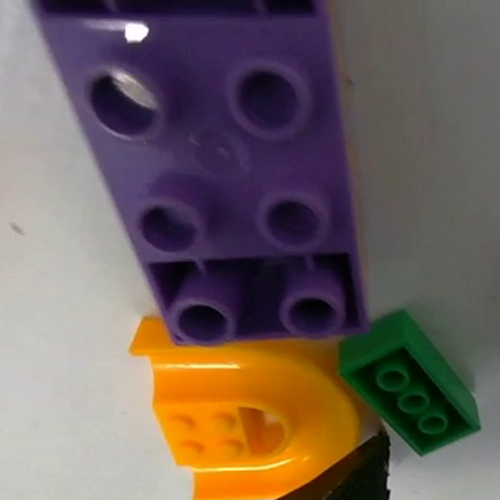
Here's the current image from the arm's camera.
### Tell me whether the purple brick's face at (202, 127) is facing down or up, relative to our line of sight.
Down

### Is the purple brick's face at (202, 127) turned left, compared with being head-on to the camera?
Yes

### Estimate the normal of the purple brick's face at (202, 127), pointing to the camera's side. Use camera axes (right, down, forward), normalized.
x=-0.18, y=0.52, z=-0.83

